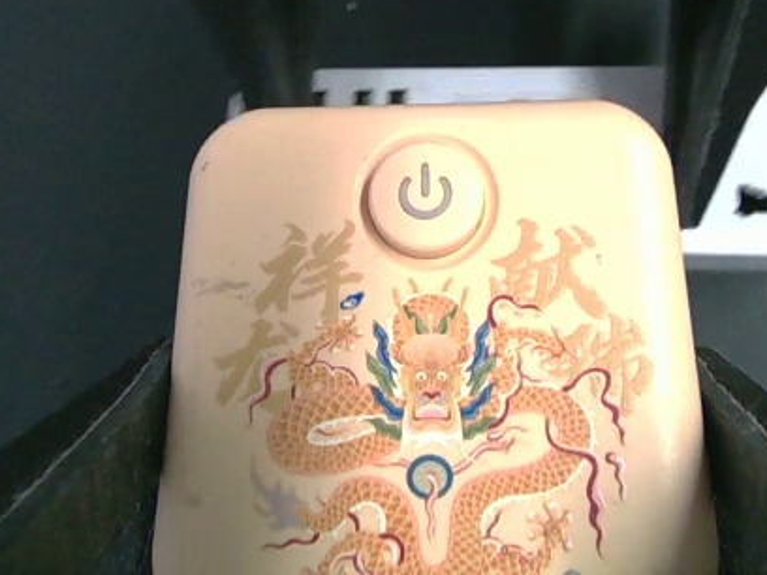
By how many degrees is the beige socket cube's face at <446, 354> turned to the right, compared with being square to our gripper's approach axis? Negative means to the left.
-2
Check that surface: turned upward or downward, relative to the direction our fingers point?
upward
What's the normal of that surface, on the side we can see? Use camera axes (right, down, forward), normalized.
[-0.10, -0.11, -0.99]
